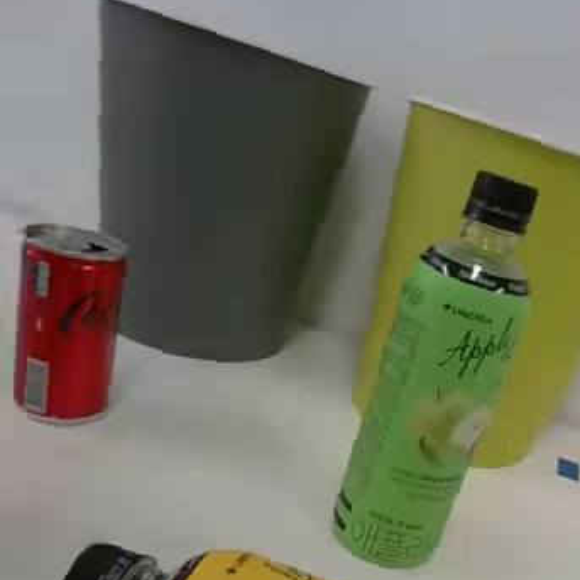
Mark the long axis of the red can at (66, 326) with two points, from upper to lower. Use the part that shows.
(75, 228) and (57, 422)
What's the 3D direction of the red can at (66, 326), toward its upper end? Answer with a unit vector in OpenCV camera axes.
(0.24, -0.94, -0.25)
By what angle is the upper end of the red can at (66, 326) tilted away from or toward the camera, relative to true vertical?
away by 1 deg
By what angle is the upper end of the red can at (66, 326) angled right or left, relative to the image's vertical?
right by 5 deg
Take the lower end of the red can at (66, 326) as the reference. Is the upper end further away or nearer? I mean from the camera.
nearer
